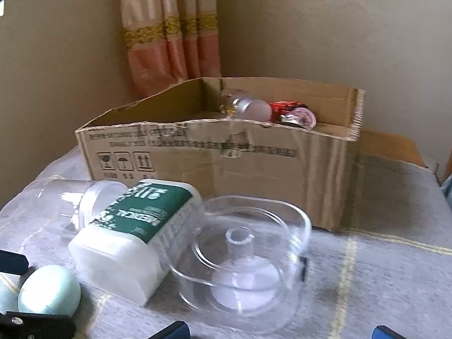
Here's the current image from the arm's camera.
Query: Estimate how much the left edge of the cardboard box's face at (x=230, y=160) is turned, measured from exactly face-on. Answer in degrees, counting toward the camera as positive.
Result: -25
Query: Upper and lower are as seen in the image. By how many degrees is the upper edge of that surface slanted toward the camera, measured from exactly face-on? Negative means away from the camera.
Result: 25
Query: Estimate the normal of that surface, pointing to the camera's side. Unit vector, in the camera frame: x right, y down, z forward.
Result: [-0.41, 0.41, -0.82]
